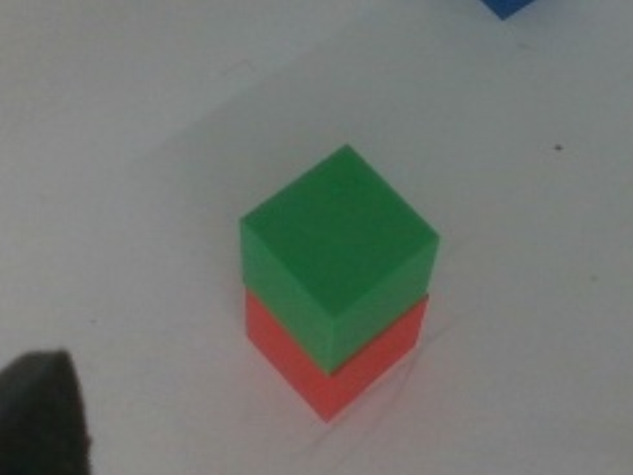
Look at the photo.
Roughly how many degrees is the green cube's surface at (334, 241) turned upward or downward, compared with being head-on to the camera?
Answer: 22° upward
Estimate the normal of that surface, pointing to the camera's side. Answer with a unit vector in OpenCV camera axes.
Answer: (0.02, -0.37, -0.93)
